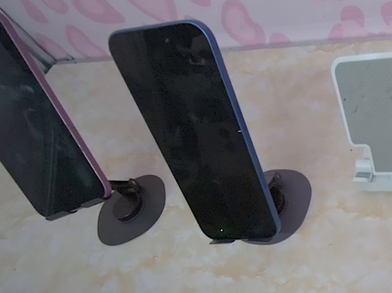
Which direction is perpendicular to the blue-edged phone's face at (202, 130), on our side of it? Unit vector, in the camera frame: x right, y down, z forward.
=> (-0.53, 0.38, -0.75)
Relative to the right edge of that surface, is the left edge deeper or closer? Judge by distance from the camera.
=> Deeper.
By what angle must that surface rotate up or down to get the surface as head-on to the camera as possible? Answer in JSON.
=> {"turn": "up", "degrees": 24}
